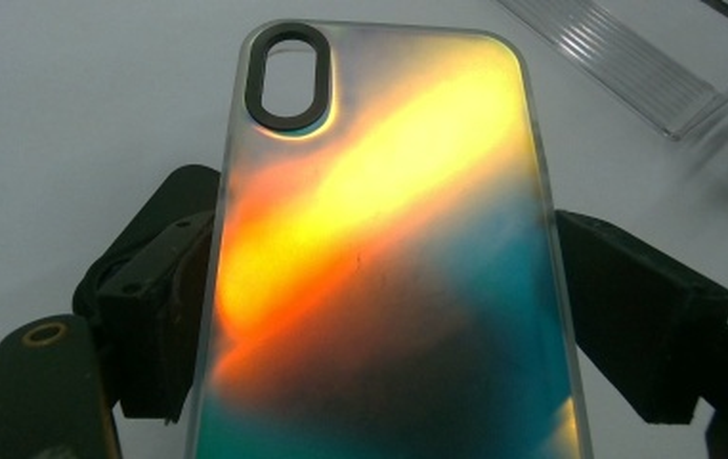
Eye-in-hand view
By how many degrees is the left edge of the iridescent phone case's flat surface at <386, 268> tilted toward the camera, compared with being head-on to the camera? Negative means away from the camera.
7
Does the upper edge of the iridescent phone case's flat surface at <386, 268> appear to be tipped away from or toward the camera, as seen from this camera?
away
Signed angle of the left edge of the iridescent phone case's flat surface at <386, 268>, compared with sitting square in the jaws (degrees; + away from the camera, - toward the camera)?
-1
